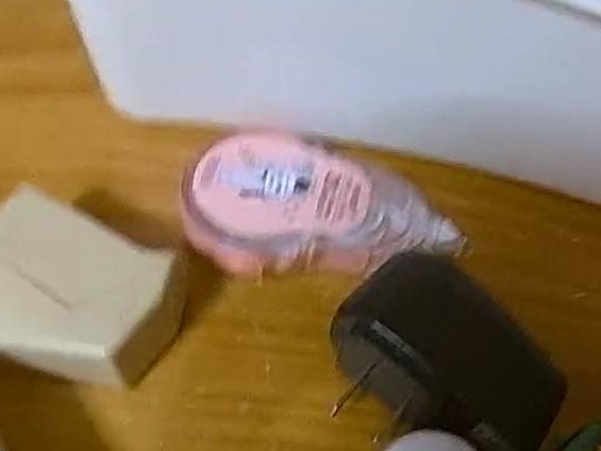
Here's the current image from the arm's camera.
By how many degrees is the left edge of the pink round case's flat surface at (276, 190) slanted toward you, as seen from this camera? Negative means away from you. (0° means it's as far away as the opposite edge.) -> 4
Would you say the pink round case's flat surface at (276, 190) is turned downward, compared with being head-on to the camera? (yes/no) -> No.
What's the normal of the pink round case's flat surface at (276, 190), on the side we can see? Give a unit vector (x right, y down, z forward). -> (0.09, -0.55, -0.83)
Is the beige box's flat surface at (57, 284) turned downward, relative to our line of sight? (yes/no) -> No.
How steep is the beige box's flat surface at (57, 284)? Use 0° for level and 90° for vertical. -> 6°.
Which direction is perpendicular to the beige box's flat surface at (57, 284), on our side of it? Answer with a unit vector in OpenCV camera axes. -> (0.00, -0.51, -0.86)
